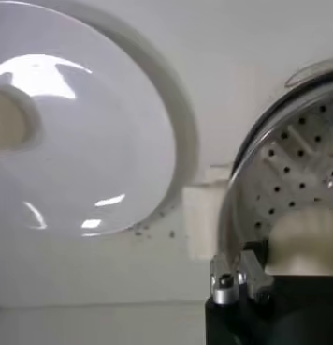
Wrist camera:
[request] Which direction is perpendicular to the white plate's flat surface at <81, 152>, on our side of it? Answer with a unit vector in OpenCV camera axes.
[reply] x=-0.32, y=0.41, z=-0.85
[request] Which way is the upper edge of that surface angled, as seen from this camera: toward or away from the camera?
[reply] Toward
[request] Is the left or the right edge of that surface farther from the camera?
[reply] Left
